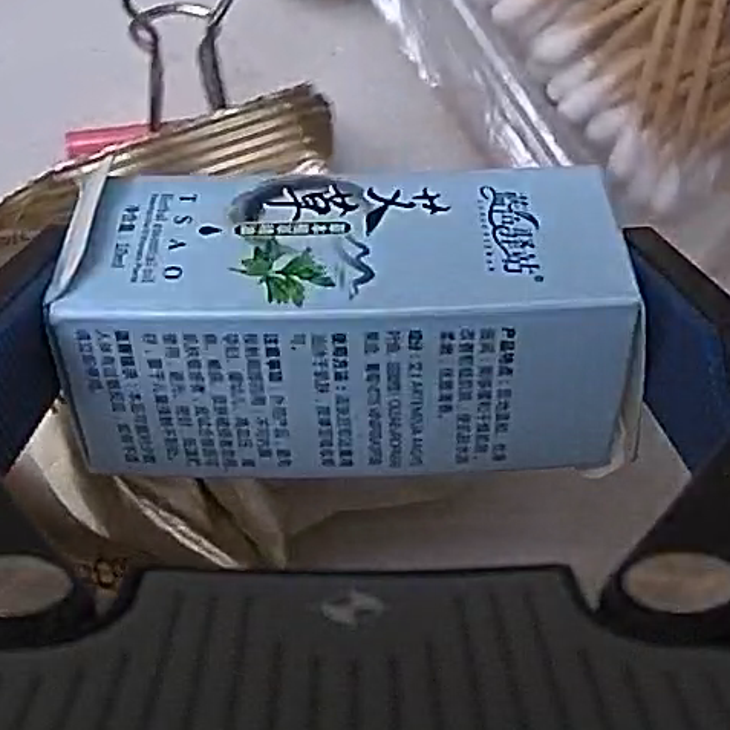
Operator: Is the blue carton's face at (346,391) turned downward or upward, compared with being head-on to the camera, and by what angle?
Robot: downward by 41 degrees
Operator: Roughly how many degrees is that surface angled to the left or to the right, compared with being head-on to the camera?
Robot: to the left by 1 degree
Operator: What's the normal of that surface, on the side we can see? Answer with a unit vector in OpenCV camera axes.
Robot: [0.00, 0.64, -0.77]
